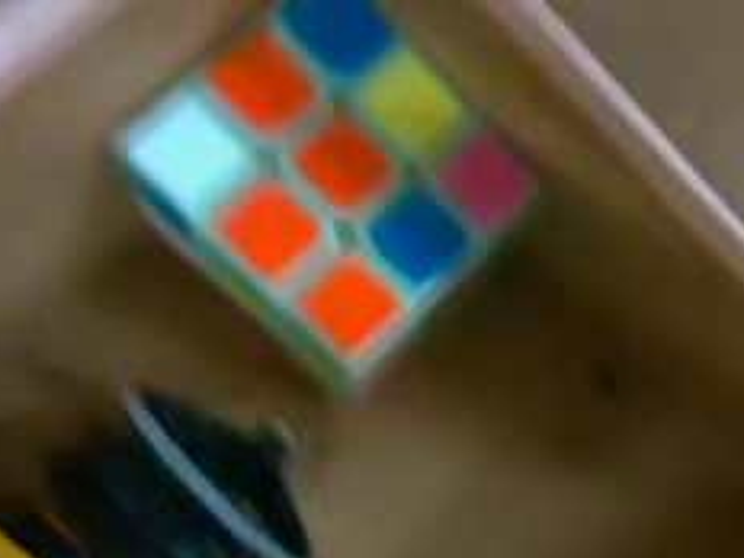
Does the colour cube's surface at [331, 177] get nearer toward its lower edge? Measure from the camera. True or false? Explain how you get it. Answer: Normal (right, down, forward): (0.04, -0.24, -0.97)
Result: true
